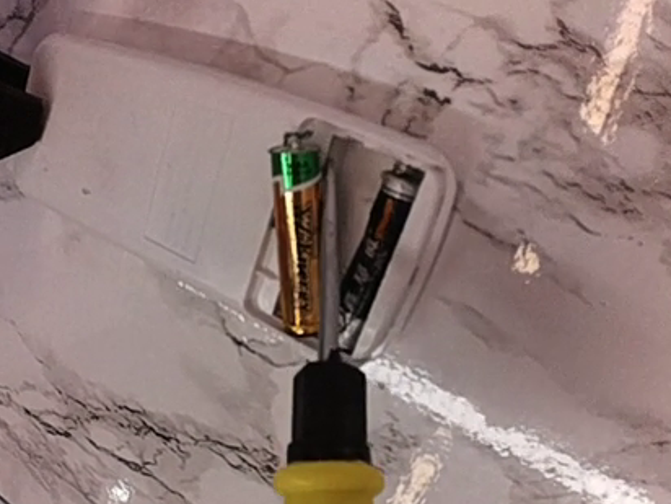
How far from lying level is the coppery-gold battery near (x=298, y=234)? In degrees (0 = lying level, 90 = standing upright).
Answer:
1°.
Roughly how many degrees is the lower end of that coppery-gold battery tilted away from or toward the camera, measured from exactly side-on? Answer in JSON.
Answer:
{"direction": "away", "degrees": 7}
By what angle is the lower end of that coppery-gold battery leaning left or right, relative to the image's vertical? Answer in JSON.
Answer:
{"direction": "none", "degrees": 0}
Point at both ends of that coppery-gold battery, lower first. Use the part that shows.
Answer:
(x=299, y=336) and (x=298, y=132)
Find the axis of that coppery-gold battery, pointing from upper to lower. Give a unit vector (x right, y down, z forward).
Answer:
[-0.01, 0.99, 0.15]
